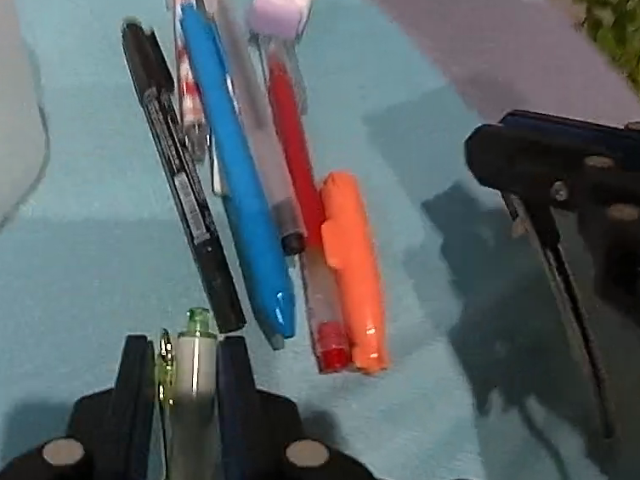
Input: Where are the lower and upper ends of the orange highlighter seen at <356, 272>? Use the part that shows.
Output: <375, 373> and <333, 171>
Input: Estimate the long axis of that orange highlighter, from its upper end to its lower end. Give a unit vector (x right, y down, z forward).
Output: [0.18, 0.89, -0.43]
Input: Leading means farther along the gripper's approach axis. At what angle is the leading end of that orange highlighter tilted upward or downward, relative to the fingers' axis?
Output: up by 45 deg
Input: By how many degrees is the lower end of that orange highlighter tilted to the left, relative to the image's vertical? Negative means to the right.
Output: -12
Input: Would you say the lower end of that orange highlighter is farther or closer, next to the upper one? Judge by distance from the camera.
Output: closer
